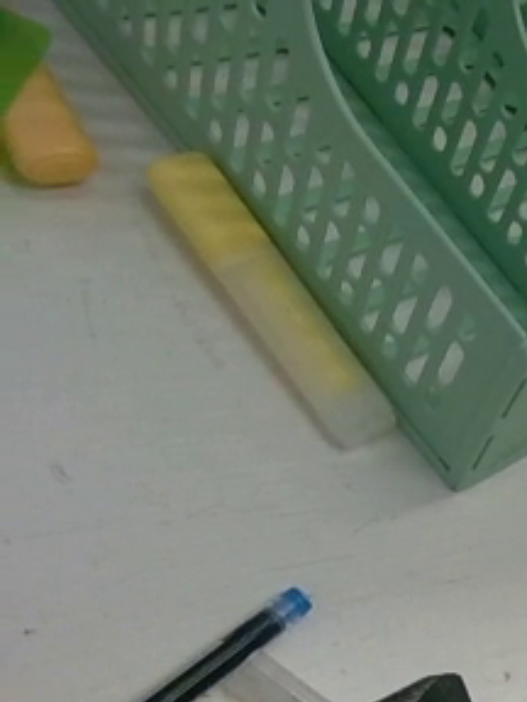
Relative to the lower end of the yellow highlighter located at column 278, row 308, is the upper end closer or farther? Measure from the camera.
Farther
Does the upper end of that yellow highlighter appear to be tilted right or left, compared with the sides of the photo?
Left
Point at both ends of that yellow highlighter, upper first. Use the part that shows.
column 168, row 156 and column 373, row 440
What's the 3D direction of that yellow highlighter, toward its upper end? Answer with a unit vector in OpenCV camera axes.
(-0.50, -0.79, 0.36)
